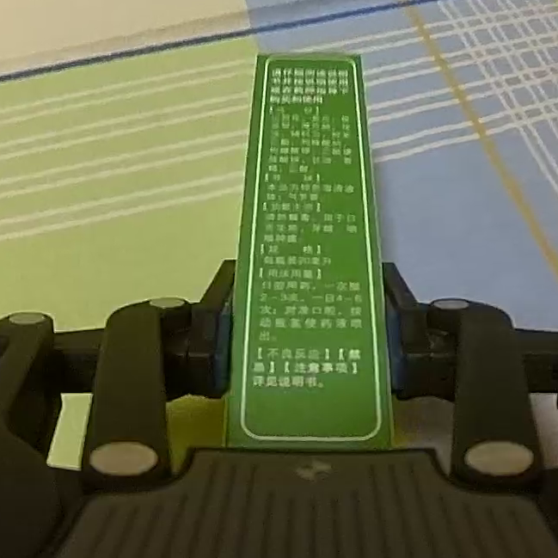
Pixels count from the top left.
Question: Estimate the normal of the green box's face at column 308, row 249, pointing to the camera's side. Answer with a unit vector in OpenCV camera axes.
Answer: (-0.02, -0.52, -0.85)

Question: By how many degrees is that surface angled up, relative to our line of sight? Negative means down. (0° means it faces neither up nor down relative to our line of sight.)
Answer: 34

